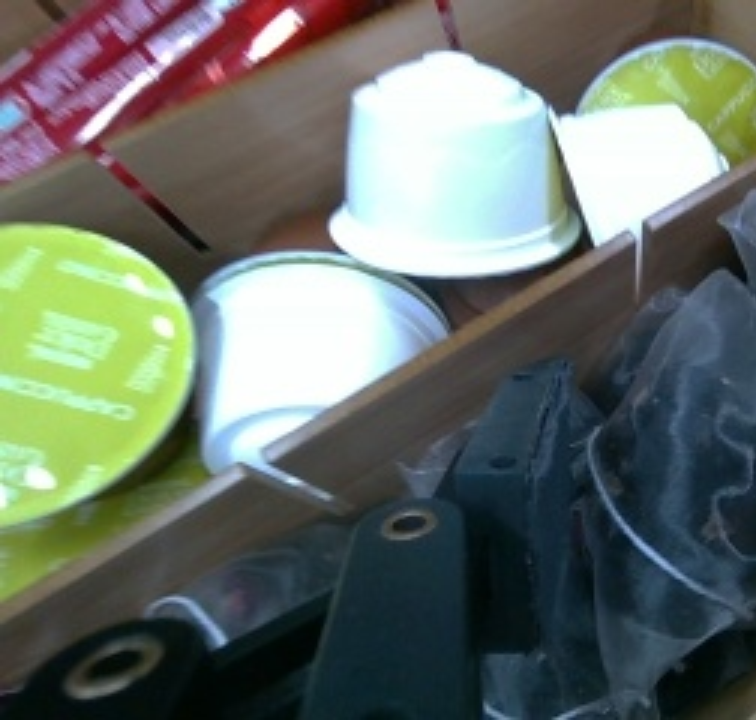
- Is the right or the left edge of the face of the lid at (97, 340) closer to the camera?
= the right edge
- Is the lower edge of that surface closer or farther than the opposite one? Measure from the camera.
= closer
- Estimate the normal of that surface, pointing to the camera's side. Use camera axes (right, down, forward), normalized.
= x=-0.08, y=-0.38, z=-0.92
